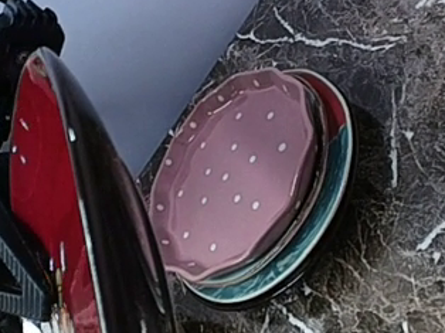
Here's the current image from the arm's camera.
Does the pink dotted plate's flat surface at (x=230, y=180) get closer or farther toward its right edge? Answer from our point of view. closer
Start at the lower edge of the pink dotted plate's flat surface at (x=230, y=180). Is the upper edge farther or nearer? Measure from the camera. farther
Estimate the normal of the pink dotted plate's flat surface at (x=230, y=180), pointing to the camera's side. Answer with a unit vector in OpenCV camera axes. [-0.73, -0.38, -0.57]
